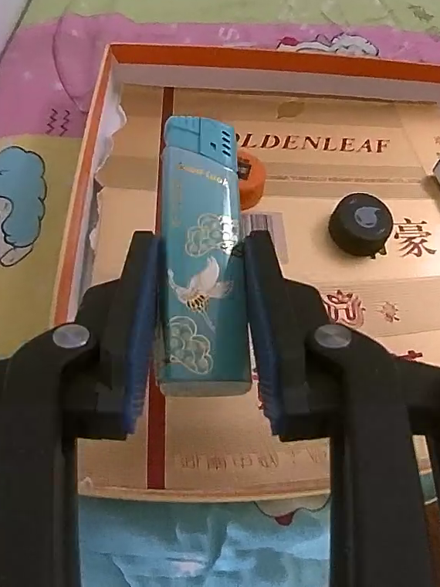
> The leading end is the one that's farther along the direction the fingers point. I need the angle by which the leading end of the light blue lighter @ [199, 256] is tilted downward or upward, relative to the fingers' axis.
up by 36°
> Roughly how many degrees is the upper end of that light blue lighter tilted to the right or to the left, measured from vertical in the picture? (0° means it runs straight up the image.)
left by 2°
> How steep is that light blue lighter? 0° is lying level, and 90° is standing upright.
7°
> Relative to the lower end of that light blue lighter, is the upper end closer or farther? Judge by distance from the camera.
farther
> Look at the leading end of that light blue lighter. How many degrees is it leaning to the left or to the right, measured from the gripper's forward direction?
left by 2°
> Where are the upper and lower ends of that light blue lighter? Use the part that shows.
[194, 115] and [205, 395]
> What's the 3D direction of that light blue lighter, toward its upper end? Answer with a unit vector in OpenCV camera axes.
[-0.05, -0.95, 0.31]
